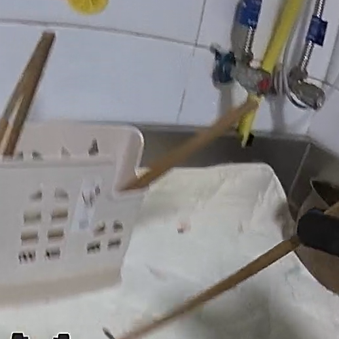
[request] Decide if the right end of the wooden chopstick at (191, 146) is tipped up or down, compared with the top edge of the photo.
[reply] up
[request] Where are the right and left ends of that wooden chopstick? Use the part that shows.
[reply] (258, 101) and (124, 192)
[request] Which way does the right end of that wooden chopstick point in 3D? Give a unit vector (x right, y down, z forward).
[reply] (0.81, -0.55, -0.21)
